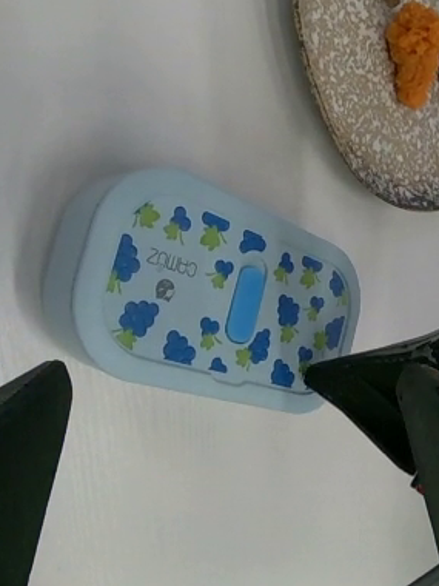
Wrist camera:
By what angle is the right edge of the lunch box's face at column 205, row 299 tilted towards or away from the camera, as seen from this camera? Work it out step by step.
Normal (right, down, forward): x=0.60, y=0.09, z=-0.80
Result: 36° away
